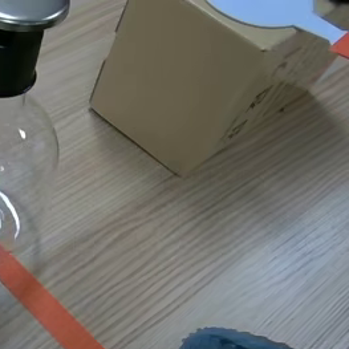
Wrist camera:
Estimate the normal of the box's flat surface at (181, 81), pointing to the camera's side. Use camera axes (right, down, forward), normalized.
(-0.53, 0.37, -0.76)

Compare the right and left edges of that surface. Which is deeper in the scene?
Left.

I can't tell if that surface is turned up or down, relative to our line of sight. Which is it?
Down.

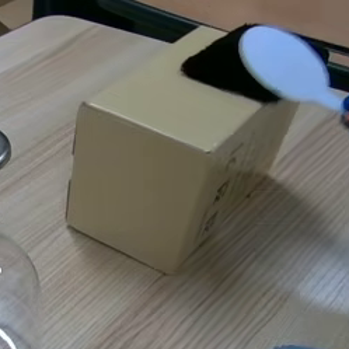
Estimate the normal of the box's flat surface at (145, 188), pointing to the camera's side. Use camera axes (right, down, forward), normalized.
(-0.44, 0.38, -0.82)

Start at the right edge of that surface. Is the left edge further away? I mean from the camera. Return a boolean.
True

